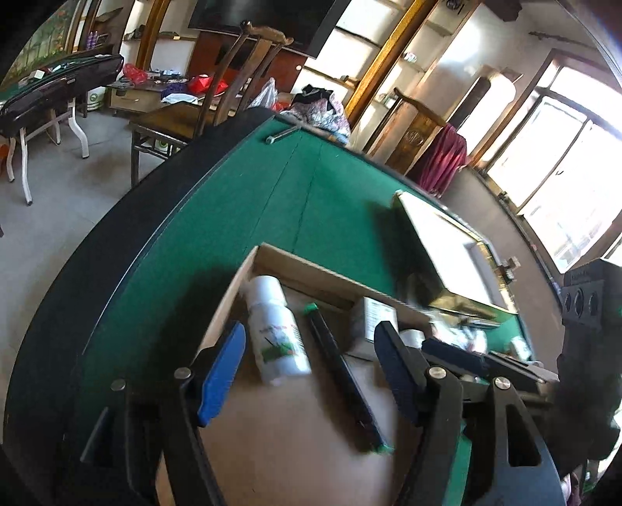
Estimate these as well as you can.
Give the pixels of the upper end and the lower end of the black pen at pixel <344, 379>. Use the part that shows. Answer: <308, 306> and <382, 450>
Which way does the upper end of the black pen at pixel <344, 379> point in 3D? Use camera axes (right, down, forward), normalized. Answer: x=-0.42, y=-0.77, z=0.48
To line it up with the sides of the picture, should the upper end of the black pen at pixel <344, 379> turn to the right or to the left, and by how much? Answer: turn it right by 27°
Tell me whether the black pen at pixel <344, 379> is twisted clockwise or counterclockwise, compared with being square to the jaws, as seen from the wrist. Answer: CCW
